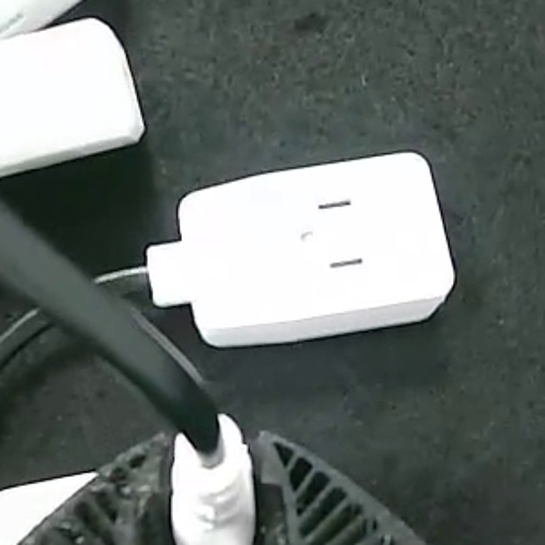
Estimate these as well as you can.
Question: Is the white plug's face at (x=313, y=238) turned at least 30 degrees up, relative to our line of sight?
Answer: no

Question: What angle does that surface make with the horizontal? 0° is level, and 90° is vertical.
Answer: 9 degrees

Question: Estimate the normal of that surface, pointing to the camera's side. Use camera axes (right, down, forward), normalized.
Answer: (0.01, -0.23, -0.97)

